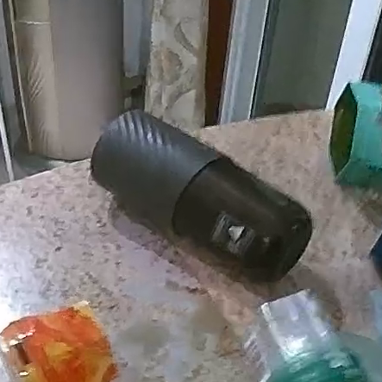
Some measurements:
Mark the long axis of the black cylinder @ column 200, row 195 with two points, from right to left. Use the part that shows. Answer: column 297, row 260 and column 99, row 136
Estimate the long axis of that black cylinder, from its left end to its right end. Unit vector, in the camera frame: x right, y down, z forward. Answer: (0.77, 0.50, -0.40)
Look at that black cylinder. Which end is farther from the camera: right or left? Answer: The left end.
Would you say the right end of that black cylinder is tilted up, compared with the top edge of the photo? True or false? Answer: False.
